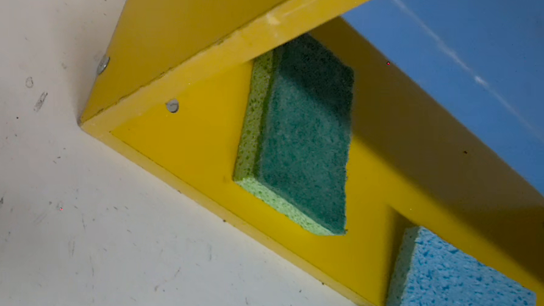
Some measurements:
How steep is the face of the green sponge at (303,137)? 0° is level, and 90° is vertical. 2 degrees
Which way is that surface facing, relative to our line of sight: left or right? right
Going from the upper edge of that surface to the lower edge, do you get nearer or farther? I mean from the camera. nearer
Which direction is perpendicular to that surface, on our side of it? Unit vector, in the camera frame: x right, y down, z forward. [0.77, -0.19, -0.61]
